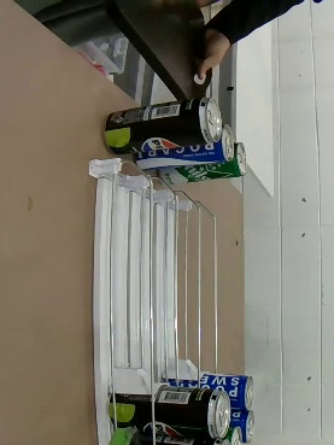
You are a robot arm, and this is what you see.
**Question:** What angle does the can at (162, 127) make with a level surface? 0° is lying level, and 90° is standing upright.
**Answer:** 88 degrees

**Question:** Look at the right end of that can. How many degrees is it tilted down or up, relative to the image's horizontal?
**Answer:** 8 degrees up

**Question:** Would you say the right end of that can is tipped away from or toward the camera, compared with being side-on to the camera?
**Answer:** toward the camera

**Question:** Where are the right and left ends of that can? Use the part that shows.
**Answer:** (220, 120) and (104, 136)

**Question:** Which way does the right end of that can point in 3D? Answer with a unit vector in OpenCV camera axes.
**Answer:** (0.92, -0.05, -0.39)

